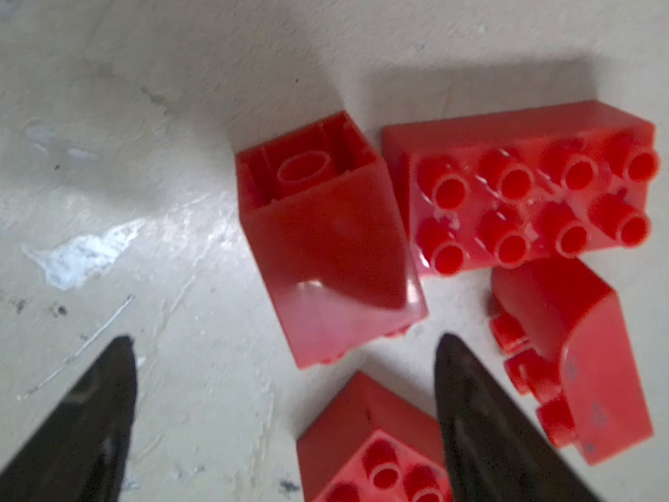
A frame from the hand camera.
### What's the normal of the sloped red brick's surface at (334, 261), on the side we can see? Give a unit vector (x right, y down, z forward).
x=0.20, y=0.52, z=-0.83

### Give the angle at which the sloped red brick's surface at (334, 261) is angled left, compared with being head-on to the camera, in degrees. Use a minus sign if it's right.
-14

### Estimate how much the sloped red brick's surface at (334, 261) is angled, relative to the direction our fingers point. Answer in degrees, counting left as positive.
-5

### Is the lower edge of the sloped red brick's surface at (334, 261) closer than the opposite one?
nope

